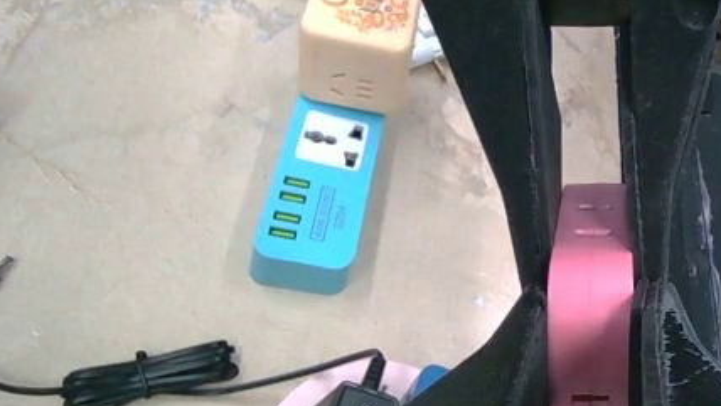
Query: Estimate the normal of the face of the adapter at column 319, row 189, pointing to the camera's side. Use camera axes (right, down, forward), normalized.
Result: (0.14, -0.51, -0.85)
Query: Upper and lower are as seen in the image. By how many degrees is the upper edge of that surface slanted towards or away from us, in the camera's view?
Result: Away by 32°
